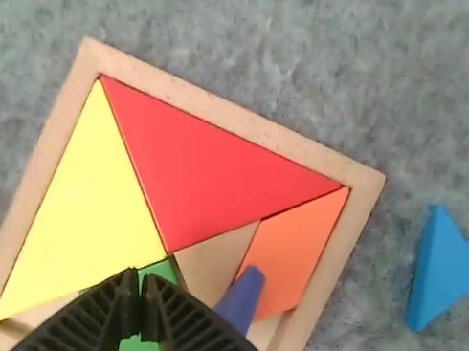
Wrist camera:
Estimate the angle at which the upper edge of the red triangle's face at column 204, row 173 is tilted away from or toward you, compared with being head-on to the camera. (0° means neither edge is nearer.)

2° away

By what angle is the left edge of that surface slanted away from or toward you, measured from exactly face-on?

7° toward

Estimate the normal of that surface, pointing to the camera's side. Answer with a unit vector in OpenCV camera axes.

[0.19, -0.02, -0.98]

